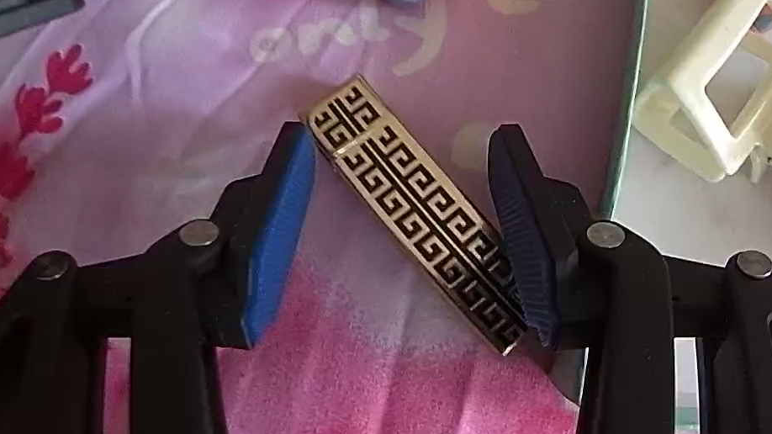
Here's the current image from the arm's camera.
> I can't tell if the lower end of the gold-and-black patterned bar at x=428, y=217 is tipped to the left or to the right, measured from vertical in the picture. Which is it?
To the right.
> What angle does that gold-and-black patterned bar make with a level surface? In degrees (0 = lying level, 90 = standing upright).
3 degrees.
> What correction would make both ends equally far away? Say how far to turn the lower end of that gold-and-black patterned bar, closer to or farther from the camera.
Turn it farther from the camera by 7 degrees.
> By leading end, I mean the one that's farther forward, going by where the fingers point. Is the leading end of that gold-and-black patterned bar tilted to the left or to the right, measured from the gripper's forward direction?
To the left.
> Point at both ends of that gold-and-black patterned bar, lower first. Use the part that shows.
x=527, y=338 and x=334, y=90
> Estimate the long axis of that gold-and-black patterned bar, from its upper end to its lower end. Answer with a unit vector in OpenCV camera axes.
[0.57, 0.80, -0.17]
